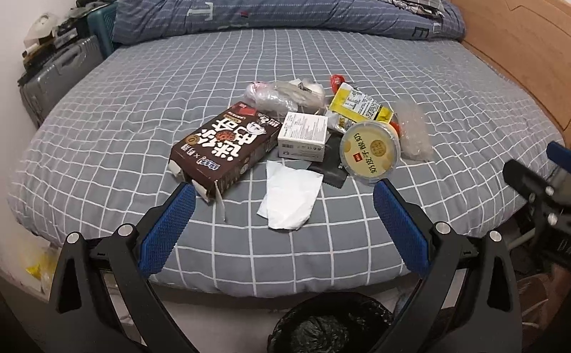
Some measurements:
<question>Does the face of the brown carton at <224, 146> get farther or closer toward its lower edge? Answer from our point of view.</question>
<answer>Closer</answer>
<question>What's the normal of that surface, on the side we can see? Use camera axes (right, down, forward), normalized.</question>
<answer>(0.15, -0.59, -0.79)</answer>
